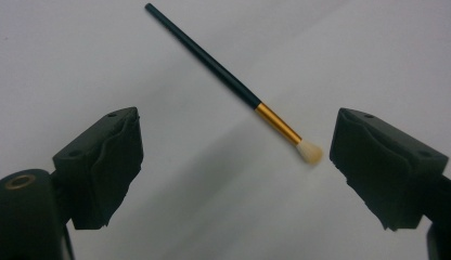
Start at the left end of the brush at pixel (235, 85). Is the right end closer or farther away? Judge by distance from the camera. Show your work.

Ends: right (319, 161); left (146, 5)
Axis, left to right (right, down, forward): x=0.73, y=0.68, z=-0.08
Result: Closer

